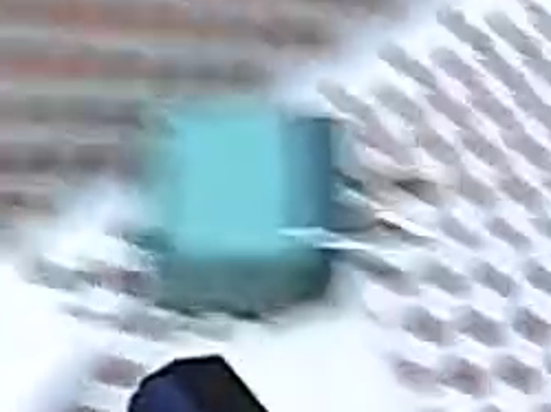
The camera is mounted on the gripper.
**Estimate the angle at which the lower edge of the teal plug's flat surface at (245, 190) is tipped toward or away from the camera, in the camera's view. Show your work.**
Normal (right, down, forward): (0.05, -0.51, -0.86)
Result: toward the camera by 32°

